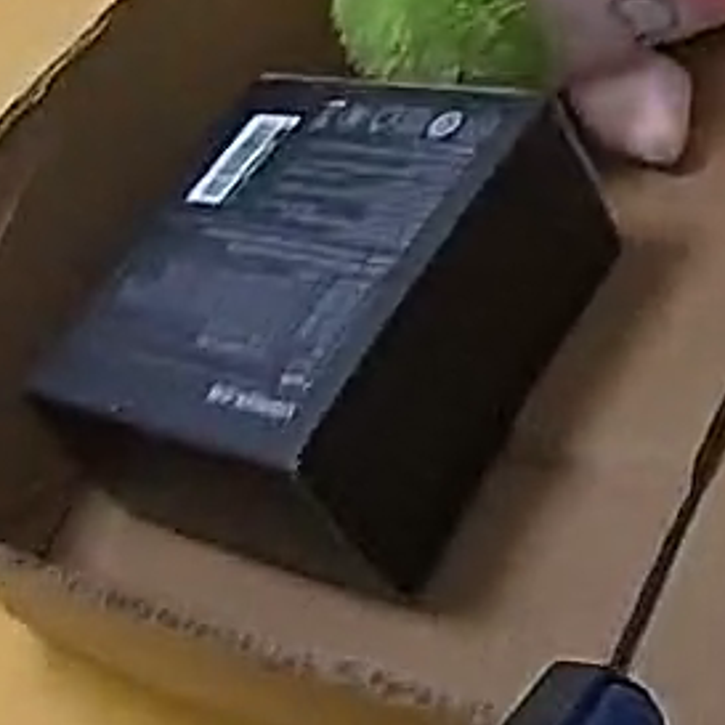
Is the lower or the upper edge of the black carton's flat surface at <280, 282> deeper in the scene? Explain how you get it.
Normal (right, down, forward): (-0.48, -0.64, -0.60)
Result: Upper.
